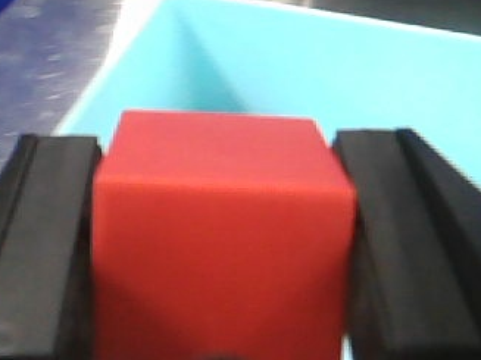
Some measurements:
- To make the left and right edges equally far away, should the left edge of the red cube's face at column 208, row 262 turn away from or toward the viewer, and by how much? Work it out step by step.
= Normal (right, down, forward): (0.11, 0.50, -0.86)
Result: turn it away from the viewer by 5 degrees
